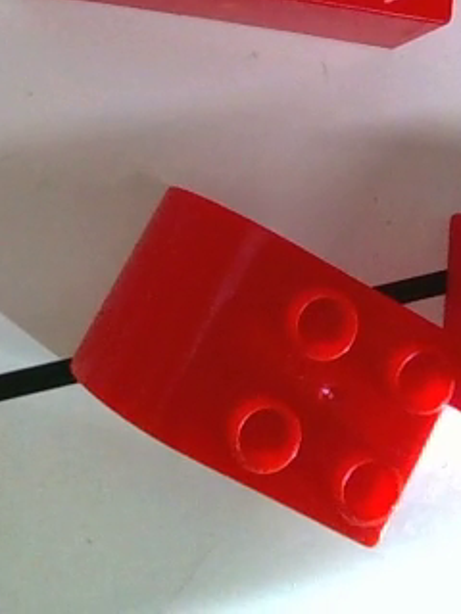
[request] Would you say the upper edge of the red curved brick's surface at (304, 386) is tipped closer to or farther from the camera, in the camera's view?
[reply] closer to the camera
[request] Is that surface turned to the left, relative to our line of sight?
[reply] nope
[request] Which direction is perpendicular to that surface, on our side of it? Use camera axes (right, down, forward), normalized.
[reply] x=0.17, y=0.17, z=-0.97
